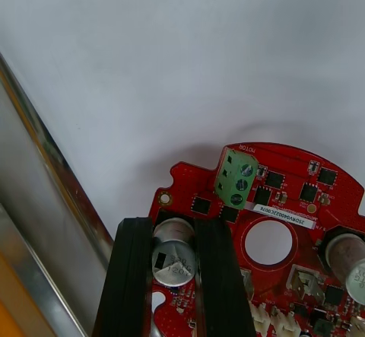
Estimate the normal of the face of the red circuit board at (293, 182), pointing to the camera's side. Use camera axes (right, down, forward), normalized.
[0.01, 0.34, -0.94]
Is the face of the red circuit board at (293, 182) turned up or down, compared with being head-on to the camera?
Down
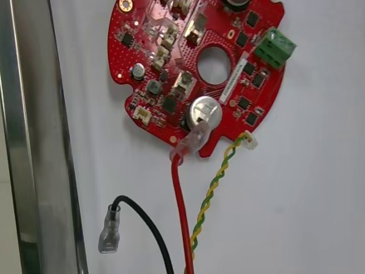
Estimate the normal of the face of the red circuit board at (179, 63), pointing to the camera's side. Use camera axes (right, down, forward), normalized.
[0.14, -0.11, -0.98]
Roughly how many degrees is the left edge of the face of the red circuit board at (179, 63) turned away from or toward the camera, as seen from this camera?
8° toward
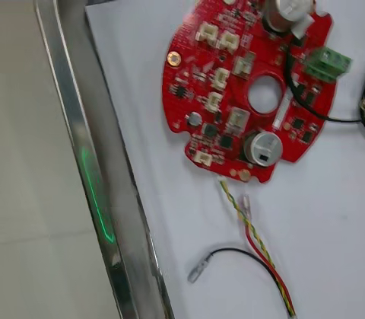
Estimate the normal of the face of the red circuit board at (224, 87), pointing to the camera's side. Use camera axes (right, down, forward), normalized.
[0.08, 0.05, -1.00]
